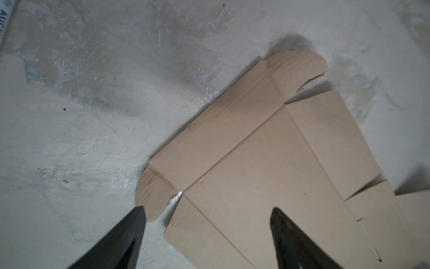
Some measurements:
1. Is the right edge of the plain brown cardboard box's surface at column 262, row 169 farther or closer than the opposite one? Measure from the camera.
Farther.
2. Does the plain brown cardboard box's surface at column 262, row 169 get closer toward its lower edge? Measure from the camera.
No.
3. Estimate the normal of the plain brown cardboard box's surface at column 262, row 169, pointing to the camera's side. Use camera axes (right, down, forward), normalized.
[0.16, 0.25, -0.95]
